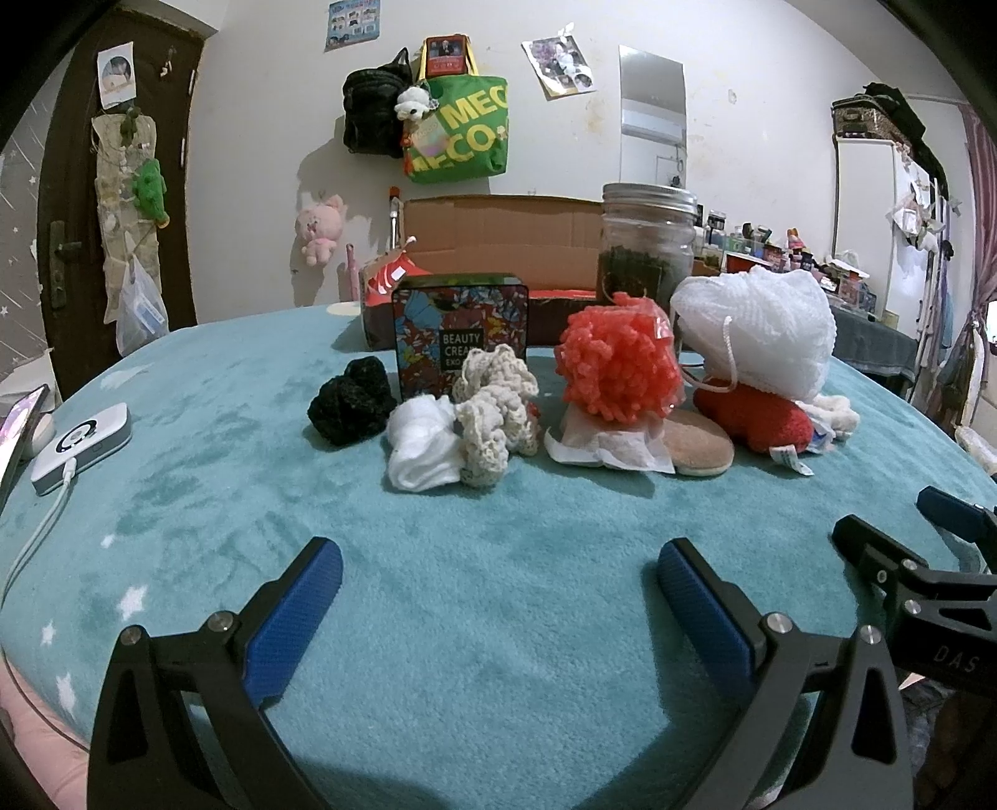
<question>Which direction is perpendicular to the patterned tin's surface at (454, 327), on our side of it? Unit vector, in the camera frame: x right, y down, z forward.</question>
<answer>[0.12, 0.47, -0.87]</answer>
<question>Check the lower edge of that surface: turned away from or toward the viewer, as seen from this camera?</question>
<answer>Away</answer>
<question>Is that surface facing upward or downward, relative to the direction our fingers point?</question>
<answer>Down</answer>
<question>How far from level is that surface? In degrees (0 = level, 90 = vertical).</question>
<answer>88 deg</answer>
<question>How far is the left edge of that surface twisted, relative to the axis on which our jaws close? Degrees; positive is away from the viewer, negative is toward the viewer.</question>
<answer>-6</answer>
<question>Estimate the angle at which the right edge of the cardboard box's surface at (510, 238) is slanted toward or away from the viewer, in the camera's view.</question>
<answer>Away by 7 deg</answer>
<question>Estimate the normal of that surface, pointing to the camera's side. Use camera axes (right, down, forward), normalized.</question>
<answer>[0.10, 0.43, -0.90]</answer>
